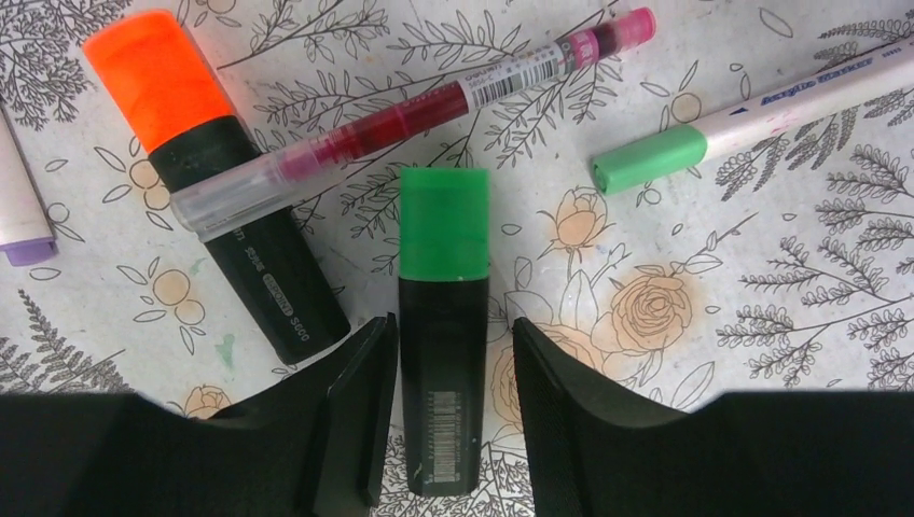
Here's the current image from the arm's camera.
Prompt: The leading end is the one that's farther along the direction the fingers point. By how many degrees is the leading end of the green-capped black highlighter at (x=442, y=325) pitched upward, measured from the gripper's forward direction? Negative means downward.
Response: 56

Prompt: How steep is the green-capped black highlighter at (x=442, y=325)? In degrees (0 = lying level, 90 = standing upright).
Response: 6 deg

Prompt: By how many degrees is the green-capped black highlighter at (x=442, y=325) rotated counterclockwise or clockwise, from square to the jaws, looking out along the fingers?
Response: CW by 1 deg

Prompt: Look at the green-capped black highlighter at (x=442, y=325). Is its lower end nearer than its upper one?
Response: Nope

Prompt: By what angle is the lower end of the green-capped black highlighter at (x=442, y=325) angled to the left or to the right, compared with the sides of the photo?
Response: Left by 1 deg

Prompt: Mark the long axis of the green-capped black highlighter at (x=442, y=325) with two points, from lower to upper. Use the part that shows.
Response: (x=440, y=495) and (x=443, y=169)

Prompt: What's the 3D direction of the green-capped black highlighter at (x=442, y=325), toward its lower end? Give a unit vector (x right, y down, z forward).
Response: x=-0.02, y=0.97, z=0.26

